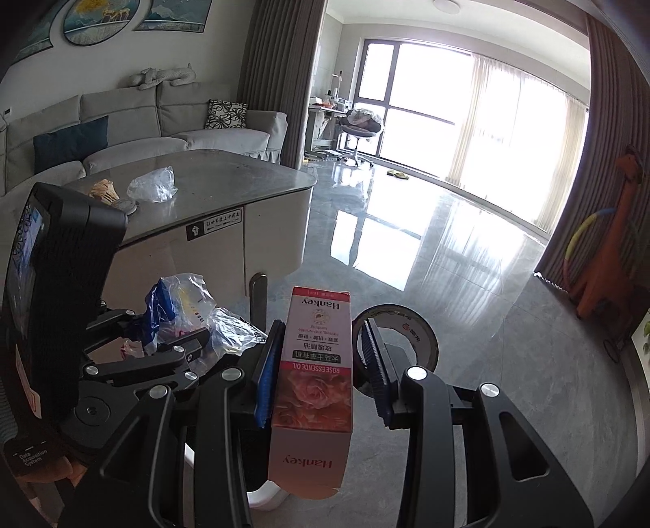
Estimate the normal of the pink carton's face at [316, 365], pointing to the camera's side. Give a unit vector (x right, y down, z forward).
x=0.11, y=-0.77, z=-0.63
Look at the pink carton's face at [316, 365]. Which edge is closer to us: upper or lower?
Lower.
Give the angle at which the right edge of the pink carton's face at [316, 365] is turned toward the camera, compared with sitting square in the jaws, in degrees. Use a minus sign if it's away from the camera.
-6
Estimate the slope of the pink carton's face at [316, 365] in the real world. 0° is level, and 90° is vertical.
6°.
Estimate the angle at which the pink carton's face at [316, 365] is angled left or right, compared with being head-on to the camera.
Right by 6°.
